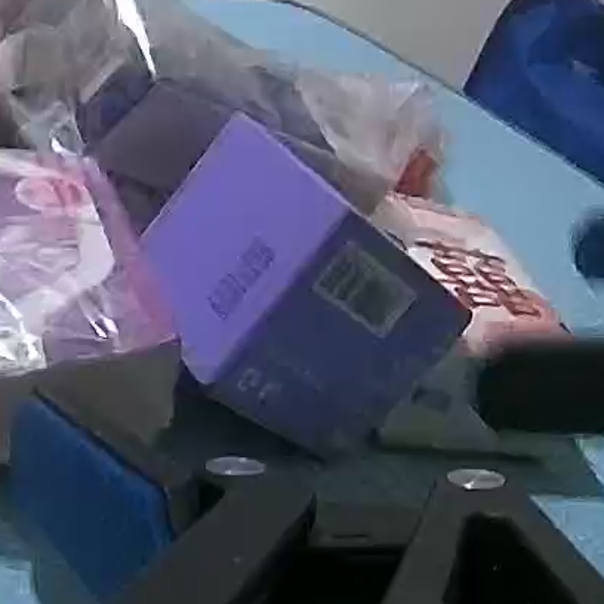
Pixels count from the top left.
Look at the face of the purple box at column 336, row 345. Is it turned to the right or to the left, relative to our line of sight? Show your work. Normal (right, down, forward): x=0.38, y=0.58, z=-0.72
Result: To the right.
